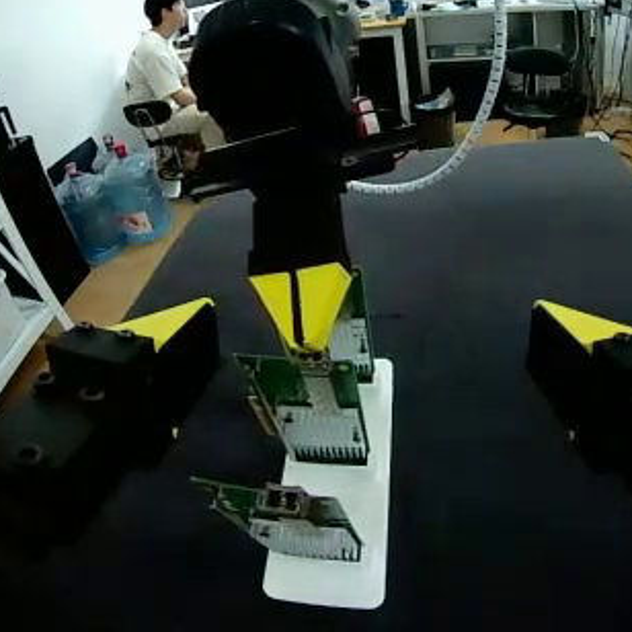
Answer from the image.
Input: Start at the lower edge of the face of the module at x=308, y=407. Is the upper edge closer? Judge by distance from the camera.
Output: Yes
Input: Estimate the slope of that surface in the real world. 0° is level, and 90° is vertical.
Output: 85°
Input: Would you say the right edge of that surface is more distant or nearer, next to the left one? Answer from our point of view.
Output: Nearer
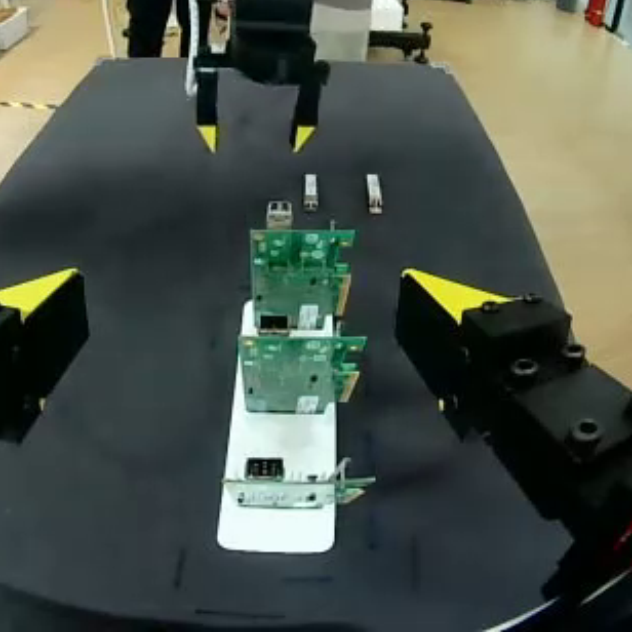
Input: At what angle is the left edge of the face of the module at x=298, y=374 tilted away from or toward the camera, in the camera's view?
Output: Toward the camera by 1°
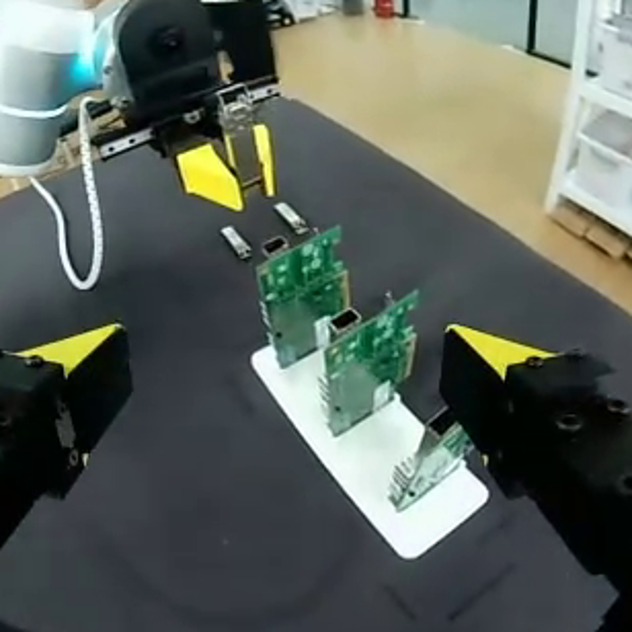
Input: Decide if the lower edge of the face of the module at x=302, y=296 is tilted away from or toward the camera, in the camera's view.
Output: Away from the camera
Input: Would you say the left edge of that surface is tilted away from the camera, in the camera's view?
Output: No
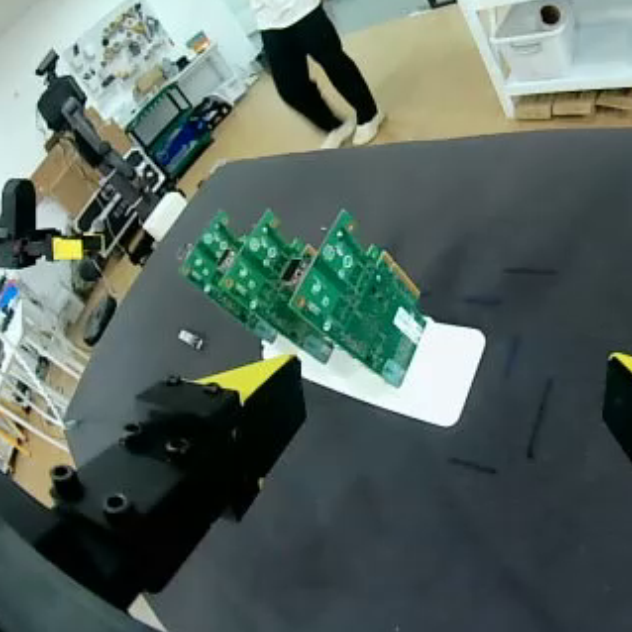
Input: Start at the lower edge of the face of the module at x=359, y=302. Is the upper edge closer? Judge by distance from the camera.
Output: Yes
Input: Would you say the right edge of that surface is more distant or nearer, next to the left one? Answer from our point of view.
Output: More distant
